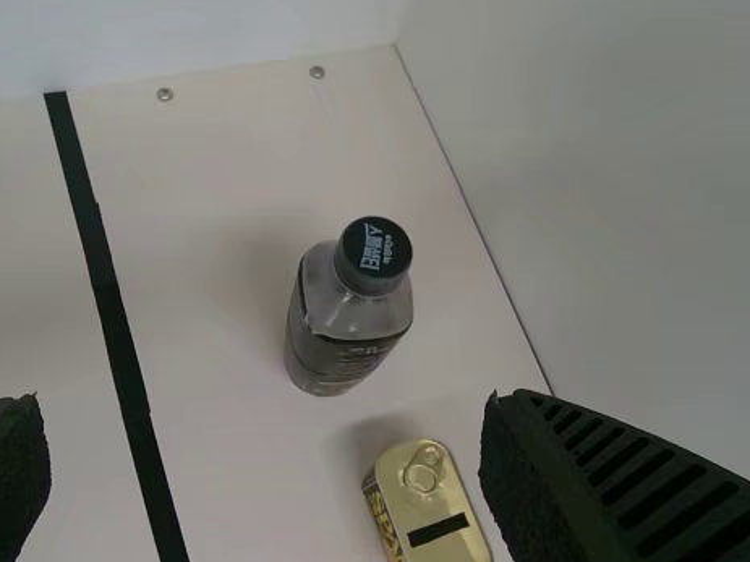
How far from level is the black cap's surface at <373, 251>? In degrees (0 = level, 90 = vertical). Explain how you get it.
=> Normal (right, down, forward): [0.23, -0.48, -0.85]
Up: [0.24, -0.46, -0.86]
Result: 1 degree
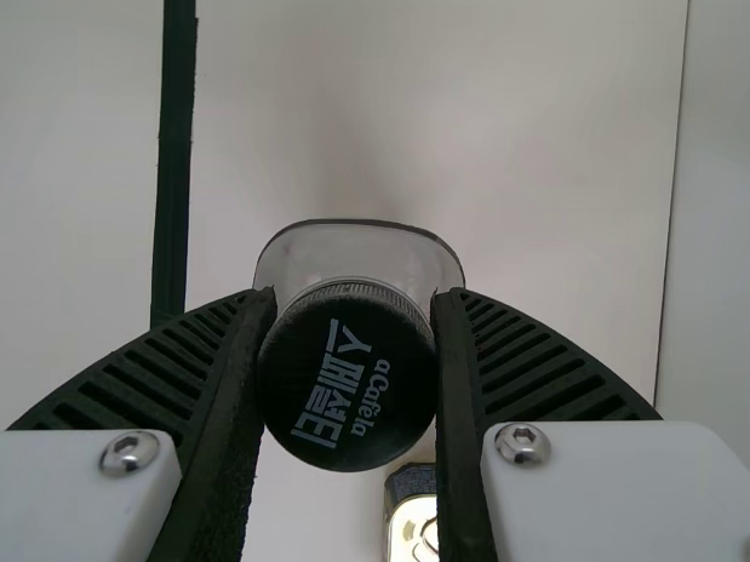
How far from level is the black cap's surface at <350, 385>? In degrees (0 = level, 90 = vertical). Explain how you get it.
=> Normal (right, down, forward): [-0.01, 0.17, -0.99]
Up: [0.05, 0.07, -1.00]
Result: 7 degrees
